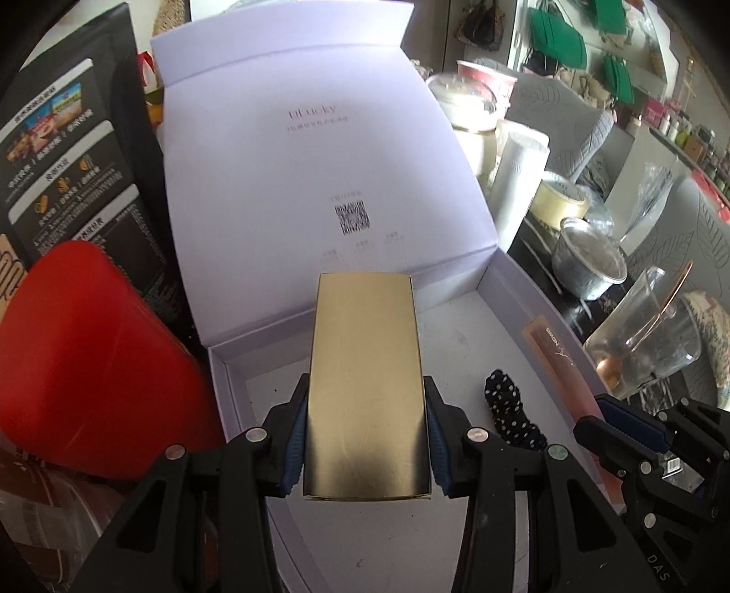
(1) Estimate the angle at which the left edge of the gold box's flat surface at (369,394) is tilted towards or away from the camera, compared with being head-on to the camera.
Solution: 4° towards
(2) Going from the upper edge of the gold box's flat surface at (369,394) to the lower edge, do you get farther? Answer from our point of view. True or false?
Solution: False
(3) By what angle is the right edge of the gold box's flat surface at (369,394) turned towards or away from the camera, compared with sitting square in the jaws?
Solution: 2° away
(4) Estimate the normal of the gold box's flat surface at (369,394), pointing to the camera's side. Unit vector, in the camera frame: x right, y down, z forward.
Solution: (0.05, -0.58, -0.82)
